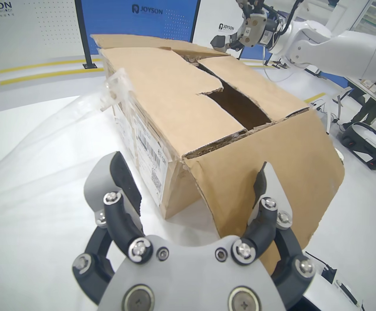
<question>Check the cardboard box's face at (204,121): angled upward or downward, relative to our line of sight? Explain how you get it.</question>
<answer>Normal (right, down, forward): (0.21, -0.60, -0.77)
Result: upward</answer>
